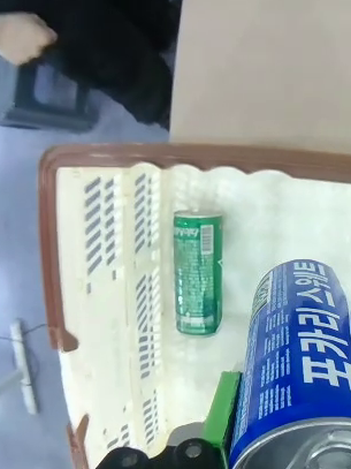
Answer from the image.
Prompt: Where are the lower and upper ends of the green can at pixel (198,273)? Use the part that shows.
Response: (199,334) and (198,211)

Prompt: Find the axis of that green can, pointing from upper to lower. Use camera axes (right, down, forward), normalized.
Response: [0.01, 0.99, 0.16]

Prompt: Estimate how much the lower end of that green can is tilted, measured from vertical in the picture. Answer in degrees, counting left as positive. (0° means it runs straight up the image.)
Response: 0

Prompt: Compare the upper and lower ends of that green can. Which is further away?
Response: lower

